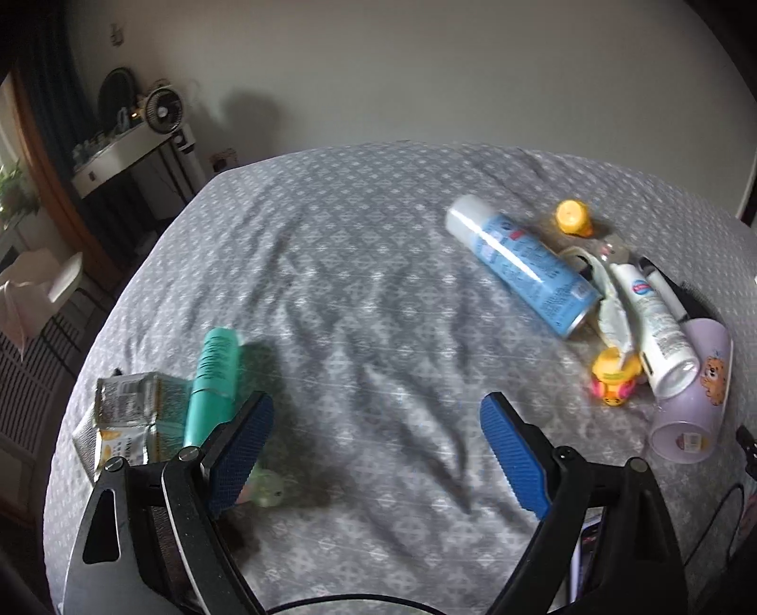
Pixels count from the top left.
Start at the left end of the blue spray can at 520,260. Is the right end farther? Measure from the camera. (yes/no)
No
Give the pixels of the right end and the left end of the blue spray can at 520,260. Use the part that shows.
582,321 and 452,204
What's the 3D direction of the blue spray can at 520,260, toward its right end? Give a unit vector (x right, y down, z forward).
(0.51, 0.68, -0.53)
